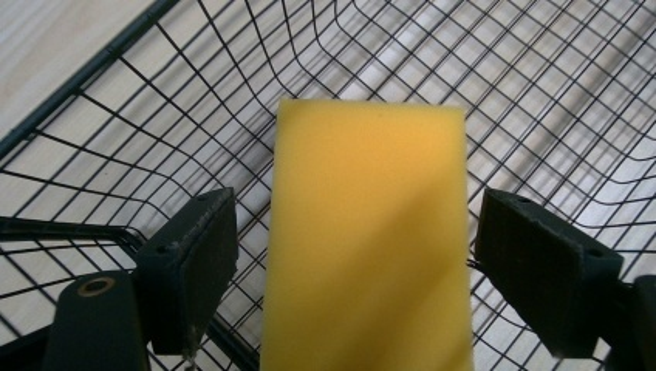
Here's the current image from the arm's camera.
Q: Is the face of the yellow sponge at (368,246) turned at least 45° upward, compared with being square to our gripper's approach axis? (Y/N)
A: N
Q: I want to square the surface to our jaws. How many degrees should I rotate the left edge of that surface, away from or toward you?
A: 0°
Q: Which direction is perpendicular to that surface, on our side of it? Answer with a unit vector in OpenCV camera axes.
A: (-0.01, -0.18, -0.98)
